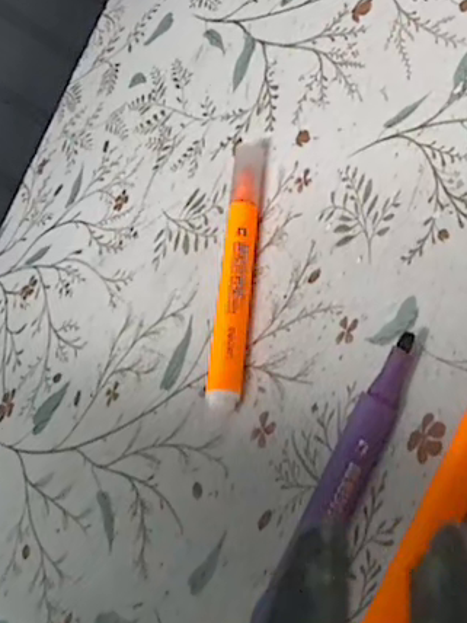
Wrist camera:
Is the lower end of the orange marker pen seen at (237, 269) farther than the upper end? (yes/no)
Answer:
no
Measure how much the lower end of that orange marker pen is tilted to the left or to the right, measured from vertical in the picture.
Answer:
to the left by 6 deg
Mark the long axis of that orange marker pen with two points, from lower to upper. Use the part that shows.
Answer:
(222, 405) and (252, 141)
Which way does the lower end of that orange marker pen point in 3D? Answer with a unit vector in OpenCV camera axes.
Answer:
x=-0.09, y=0.87, z=-0.49
